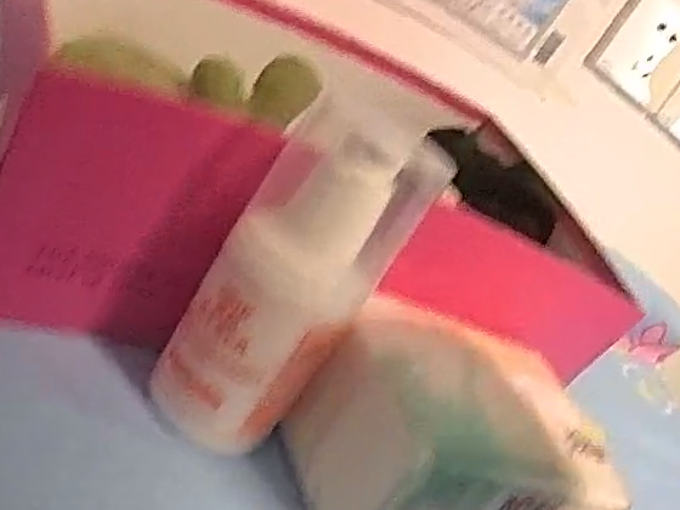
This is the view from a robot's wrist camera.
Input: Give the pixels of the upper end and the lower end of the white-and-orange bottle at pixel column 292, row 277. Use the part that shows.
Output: column 399, row 121 and column 187, row 437
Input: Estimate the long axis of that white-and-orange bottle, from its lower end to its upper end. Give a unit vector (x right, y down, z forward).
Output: (0.55, -0.80, -0.24)
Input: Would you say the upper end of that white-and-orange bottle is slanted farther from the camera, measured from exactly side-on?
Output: No
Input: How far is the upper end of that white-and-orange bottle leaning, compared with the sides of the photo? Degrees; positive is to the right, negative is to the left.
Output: 34
